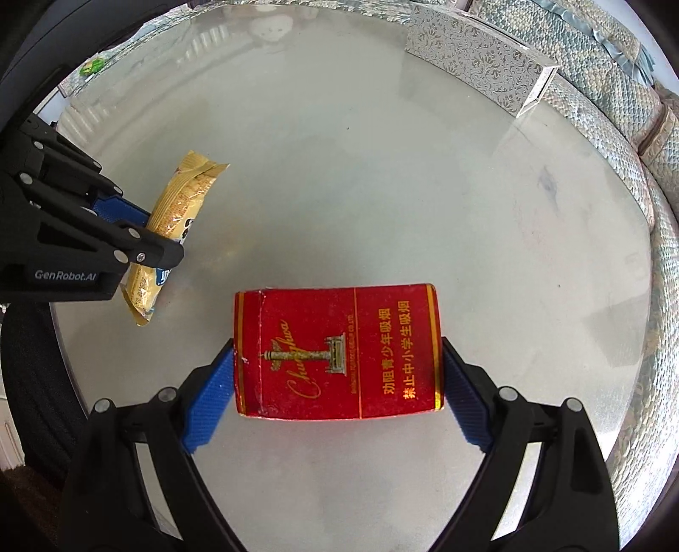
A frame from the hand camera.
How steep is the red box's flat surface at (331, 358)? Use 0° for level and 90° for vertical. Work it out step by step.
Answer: Normal (right, down, forward): [-0.03, -0.30, -0.95]
Up: [0.01, -0.32, -0.95]
Result: 3°
